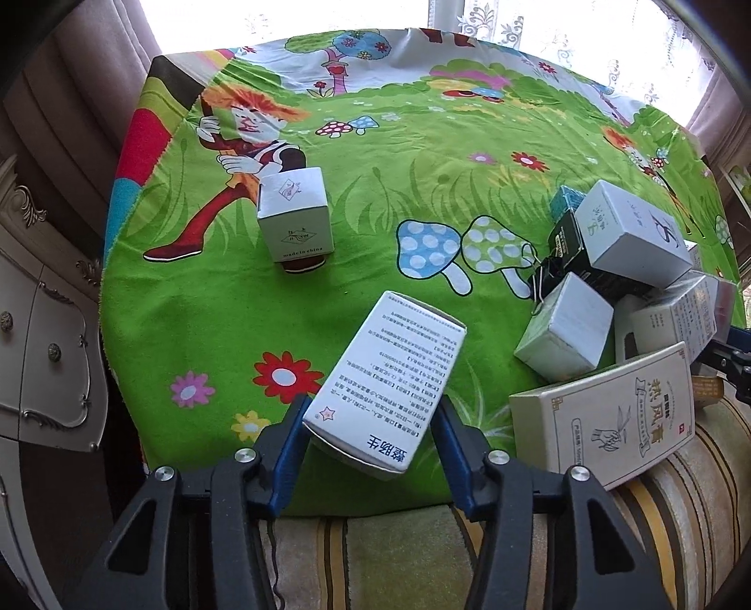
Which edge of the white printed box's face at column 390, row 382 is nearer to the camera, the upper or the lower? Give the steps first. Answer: Normal (right, down, forward): [0.09, -0.57, -0.82]
Result: lower
